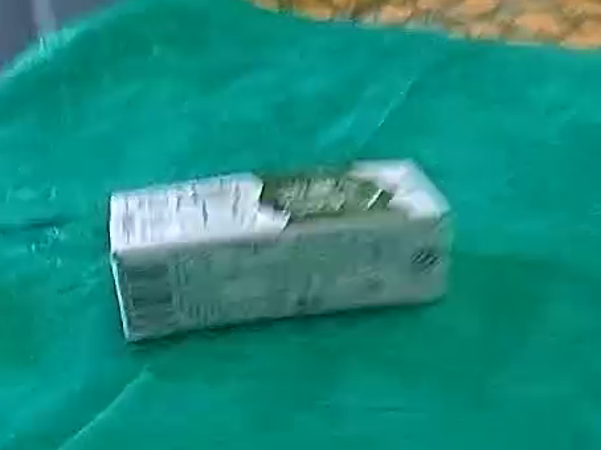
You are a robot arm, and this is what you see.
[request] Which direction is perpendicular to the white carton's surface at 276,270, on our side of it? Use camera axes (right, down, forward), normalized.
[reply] (0.17, 0.37, -0.91)
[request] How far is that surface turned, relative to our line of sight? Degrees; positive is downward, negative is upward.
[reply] 25
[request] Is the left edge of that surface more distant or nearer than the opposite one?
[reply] nearer
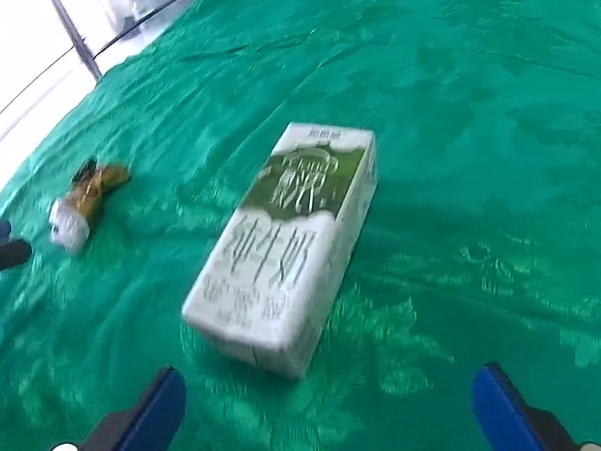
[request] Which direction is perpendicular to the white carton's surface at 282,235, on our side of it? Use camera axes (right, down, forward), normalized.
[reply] (-0.20, -0.57, -0.80)
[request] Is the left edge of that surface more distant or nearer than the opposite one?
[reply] more distant
